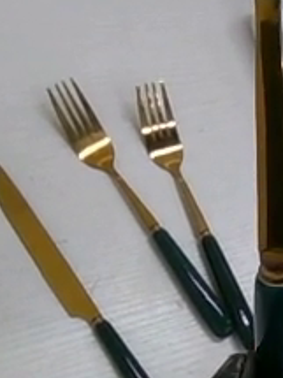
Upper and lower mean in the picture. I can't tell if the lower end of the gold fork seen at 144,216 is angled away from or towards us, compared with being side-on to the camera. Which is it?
towards

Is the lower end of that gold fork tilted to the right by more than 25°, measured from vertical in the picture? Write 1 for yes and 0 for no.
1

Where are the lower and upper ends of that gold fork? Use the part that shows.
228,335 and 52,86

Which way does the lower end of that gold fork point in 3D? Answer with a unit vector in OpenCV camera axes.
(0.54, 0.79, -0.27)

